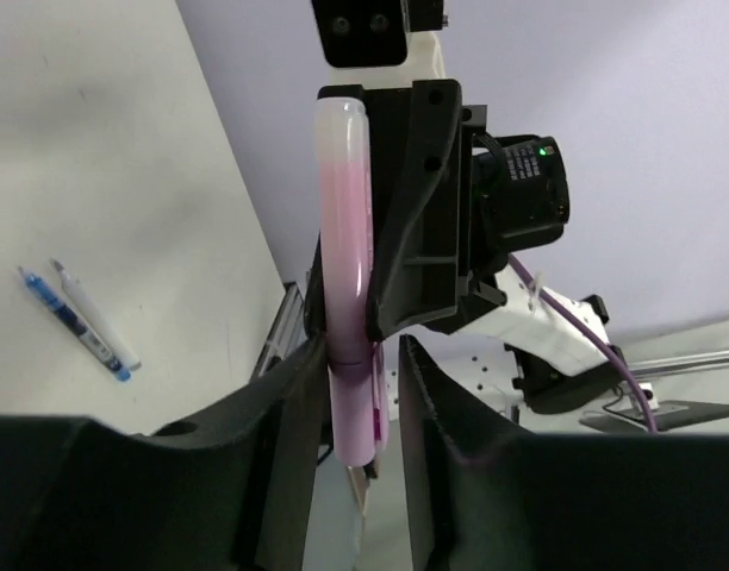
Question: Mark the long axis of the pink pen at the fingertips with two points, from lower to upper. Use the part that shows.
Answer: (358, 465) and (340, 97)

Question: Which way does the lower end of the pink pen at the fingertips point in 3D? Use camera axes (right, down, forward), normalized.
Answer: (0.04, 0.97, 0.25)

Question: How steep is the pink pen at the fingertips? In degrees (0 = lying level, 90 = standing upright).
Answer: 10°

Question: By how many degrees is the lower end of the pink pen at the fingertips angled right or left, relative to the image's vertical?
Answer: Right by 3°

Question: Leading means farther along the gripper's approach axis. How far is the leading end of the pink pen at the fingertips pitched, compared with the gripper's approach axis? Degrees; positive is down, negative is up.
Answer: -54

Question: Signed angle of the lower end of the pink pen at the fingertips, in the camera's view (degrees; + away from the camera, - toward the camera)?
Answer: 16

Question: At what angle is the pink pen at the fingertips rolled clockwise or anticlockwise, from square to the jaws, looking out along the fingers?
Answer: Anticlockwise by 3°

